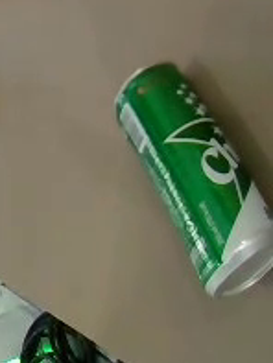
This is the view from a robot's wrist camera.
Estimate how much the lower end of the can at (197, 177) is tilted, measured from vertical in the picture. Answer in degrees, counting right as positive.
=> 28
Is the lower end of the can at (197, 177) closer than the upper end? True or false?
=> true
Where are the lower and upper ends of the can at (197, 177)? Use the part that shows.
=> (249, 286) and (136, 72)
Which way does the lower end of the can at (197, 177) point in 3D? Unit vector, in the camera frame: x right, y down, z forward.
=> (0.41, 0.77, -0.48)
